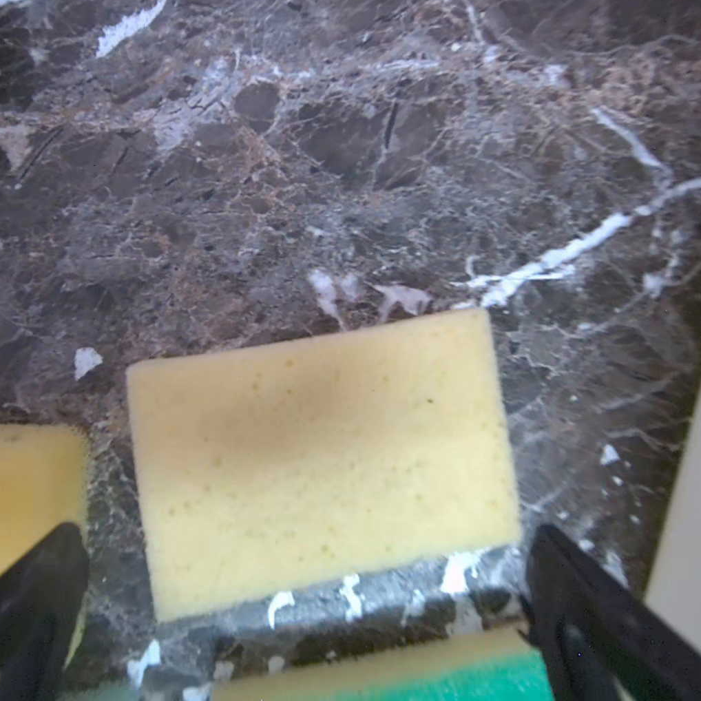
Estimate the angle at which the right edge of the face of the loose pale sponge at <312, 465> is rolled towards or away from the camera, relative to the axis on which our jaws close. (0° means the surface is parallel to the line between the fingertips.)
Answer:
5° away
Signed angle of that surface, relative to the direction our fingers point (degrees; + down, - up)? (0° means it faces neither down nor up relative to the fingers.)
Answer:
-29
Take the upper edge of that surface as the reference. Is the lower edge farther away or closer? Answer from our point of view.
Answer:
Farther away
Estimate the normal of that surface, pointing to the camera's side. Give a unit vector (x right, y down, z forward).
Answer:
(0.18, 0.08, -0.98)
